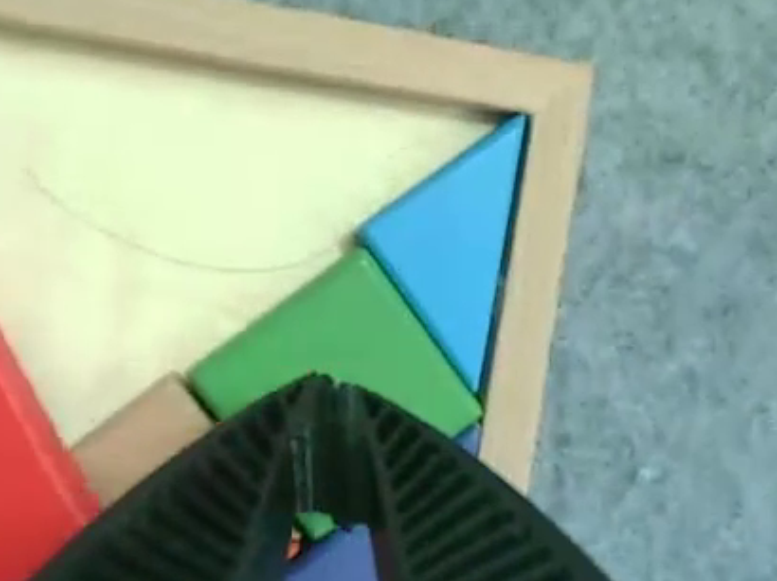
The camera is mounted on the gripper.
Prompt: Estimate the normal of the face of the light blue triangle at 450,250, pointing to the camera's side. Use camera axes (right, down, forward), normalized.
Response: [0.20, 0.05, -0.98]

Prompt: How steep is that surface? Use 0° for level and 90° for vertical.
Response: 3°.

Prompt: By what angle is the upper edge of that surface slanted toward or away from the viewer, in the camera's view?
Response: 0°.

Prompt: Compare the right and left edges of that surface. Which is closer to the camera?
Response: The left edge.

